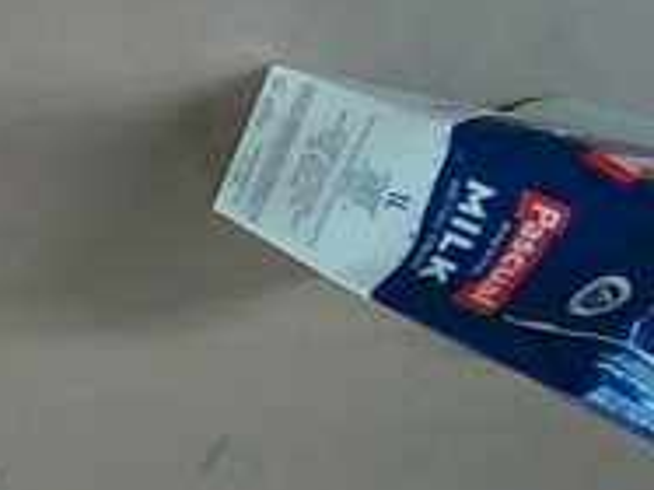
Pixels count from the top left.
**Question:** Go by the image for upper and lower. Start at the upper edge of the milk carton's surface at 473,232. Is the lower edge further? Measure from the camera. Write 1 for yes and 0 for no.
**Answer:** 0

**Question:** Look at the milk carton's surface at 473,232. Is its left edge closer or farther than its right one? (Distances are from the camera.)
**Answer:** Farther.

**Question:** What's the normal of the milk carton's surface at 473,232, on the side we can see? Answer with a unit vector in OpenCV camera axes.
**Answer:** (-0.70, -0.23, -0.67)

